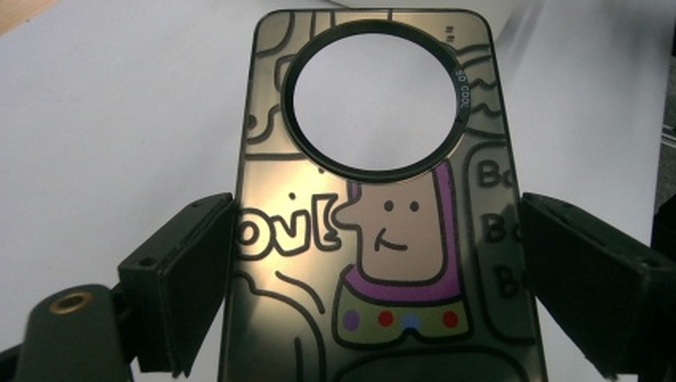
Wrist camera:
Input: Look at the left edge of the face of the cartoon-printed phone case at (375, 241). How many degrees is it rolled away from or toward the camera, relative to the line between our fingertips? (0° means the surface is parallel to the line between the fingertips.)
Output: away from the camera by 1°
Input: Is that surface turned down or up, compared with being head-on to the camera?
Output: up
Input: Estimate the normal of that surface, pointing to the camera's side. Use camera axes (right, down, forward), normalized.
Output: (-0.03, -0.35, -0.94)
